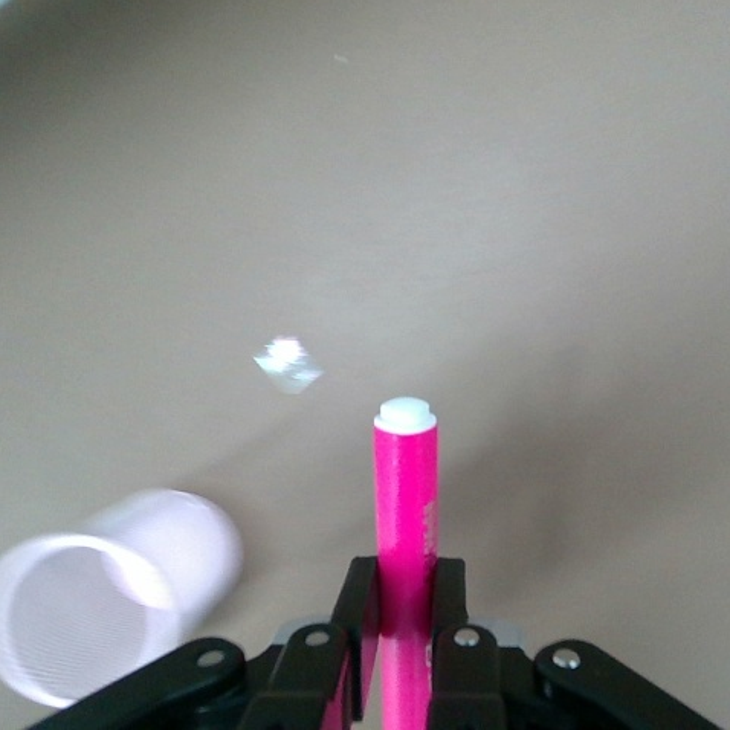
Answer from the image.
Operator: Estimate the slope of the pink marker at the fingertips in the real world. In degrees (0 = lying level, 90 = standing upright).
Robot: 5 deg.
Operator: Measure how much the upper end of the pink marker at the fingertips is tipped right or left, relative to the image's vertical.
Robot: 0 deg.
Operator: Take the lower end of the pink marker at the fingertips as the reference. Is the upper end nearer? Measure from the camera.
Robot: Yes.
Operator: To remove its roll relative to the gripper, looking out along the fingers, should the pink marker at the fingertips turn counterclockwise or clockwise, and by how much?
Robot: Turn it 2 deg counterclockwise.
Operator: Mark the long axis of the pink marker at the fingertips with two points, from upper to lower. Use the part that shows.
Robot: 405,397 and 405,729
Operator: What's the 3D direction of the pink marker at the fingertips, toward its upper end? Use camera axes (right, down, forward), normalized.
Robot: [-0.01, -0.99, -0.16]
